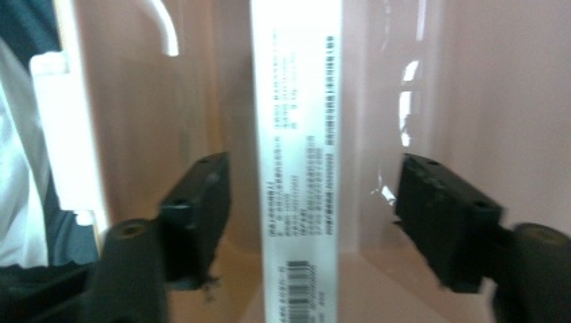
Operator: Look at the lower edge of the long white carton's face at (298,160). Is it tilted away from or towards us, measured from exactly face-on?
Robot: away from us
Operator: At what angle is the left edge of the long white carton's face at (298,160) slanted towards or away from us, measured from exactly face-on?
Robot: 4 degrees towards us
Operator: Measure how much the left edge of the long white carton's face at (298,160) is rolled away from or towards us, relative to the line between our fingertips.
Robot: 1 degree towards us
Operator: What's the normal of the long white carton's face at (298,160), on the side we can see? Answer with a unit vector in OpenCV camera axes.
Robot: [0.03, 0.22, -0.98]
